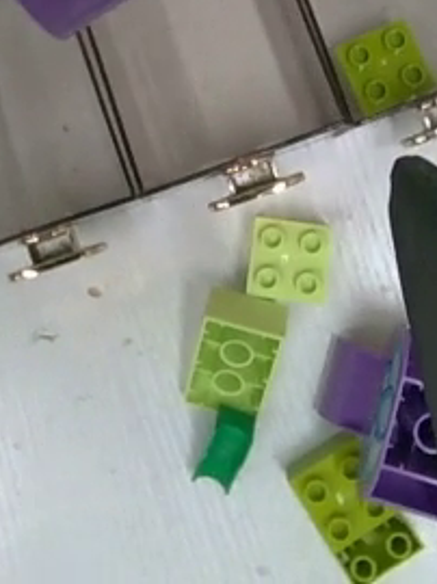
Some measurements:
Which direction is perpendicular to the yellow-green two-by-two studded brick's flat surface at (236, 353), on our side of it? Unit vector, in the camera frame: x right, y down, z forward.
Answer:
x=-0.13, y=0.57, z=-0.81
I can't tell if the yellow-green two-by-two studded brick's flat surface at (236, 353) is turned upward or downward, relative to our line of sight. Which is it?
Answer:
down
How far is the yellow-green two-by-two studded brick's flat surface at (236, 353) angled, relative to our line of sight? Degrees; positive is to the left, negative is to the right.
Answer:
8
